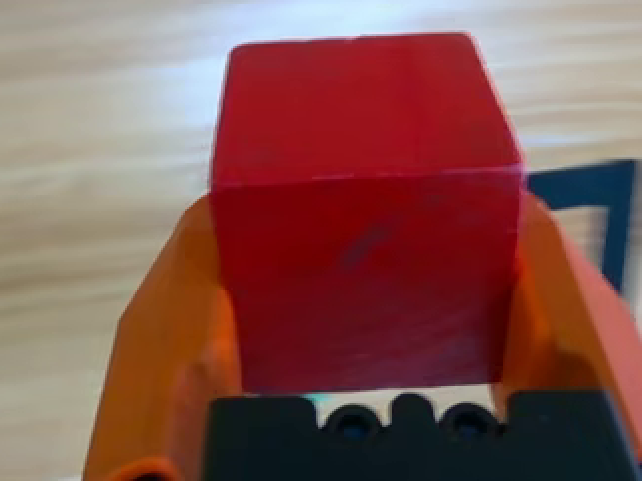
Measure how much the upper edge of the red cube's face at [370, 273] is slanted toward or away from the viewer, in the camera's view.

toward by 43°

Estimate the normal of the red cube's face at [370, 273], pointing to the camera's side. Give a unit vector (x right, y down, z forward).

[0.02, 0.65, -0.76]

